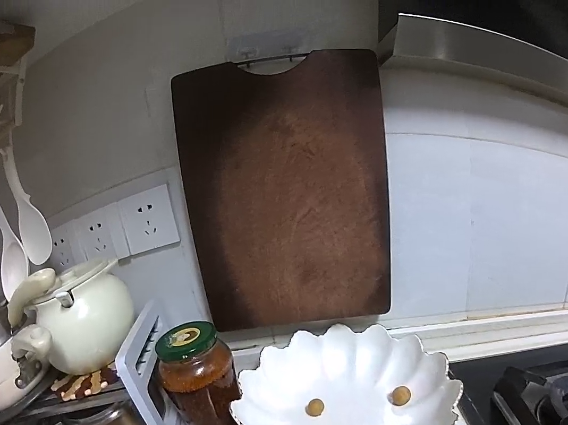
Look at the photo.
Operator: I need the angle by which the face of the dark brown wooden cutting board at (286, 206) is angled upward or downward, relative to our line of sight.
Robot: 6° down
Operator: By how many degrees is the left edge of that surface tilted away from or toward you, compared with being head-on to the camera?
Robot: 2° away
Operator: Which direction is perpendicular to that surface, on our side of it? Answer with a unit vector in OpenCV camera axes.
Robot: x=-0.03, y=0.13, z=-0.99
